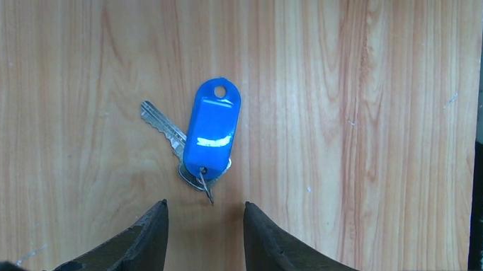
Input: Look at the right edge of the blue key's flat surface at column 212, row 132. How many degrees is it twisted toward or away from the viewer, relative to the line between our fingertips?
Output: away by 4°
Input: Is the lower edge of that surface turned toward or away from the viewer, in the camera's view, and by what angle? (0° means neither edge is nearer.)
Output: toward by 8°
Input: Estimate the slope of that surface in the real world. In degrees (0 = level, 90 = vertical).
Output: 5°
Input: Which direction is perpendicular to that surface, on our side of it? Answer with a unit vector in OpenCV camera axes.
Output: (0.19, -0.12, -0.97)
